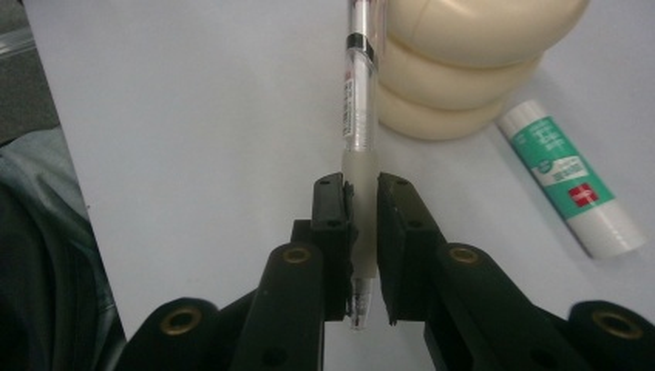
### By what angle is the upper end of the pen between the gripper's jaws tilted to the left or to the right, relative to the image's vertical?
1° to the left

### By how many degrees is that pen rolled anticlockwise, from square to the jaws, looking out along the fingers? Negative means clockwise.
1

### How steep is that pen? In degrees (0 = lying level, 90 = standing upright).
16°

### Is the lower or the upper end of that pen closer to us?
the lower end

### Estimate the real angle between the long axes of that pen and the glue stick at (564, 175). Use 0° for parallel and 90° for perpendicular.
26°

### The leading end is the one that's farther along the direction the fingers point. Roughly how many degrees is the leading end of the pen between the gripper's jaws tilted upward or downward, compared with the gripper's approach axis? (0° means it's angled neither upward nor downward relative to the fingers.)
66° upward

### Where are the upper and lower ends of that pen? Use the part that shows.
(357, 0) and (366, 329)

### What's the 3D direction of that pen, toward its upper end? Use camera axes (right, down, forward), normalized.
[-0.01, -0.99, 0.11]

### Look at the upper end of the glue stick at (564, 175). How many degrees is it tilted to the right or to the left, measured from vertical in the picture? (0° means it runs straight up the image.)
36° to the left

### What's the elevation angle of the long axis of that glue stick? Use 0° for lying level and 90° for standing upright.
1°

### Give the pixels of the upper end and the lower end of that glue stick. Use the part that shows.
(515, 107) and (621, 253)

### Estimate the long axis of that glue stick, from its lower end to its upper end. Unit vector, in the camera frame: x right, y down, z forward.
[-0.36, -0.86, 0.36]

